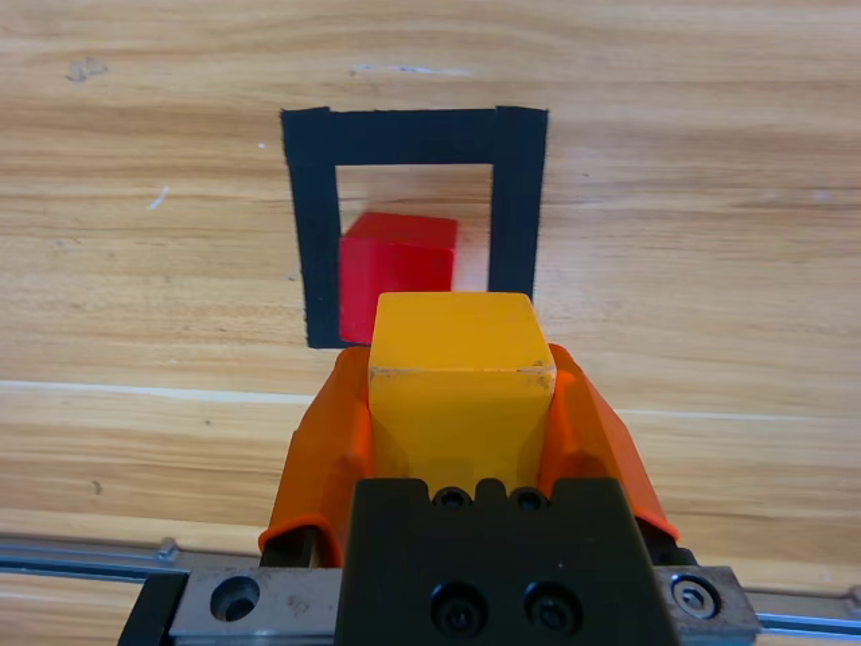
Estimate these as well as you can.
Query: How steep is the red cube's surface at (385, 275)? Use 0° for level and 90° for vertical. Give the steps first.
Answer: Normal (right, down, forward): (-0.09, 0.37, -0.92)
Up: (-0.09, 0.41, -0.91)
Result: 3 deg
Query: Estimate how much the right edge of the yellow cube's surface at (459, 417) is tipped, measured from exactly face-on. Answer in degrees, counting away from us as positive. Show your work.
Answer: Normal (right, down, forward): (0.02, 0.43, -0.90)
Result: 5
